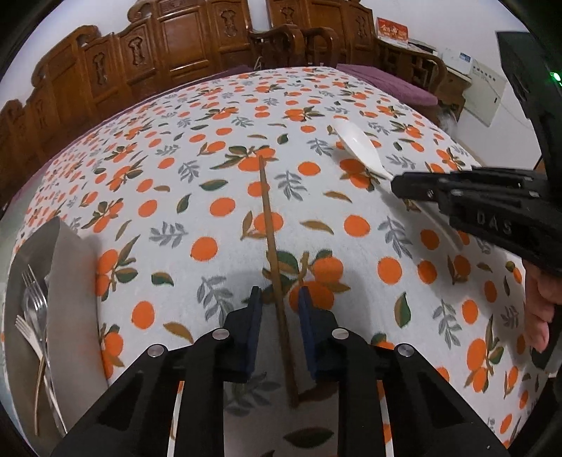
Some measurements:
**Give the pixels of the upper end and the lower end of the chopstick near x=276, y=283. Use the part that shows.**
x=260, y=156 and x=294, y=408

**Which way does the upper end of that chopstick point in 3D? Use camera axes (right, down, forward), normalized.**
(-0.13, -0.81, 0.58)

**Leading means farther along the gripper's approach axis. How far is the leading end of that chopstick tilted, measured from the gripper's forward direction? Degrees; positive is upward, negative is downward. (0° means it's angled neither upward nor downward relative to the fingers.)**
42

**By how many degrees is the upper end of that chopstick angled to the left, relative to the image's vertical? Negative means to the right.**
8

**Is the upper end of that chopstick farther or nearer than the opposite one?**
Farther.

